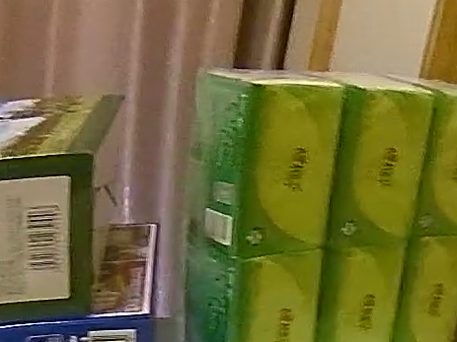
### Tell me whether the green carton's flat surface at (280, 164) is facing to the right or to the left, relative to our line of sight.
To the right.

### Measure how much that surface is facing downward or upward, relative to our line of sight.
Downward by 13°.

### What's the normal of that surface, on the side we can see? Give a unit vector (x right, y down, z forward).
[0.38, 0.20, -0.90]

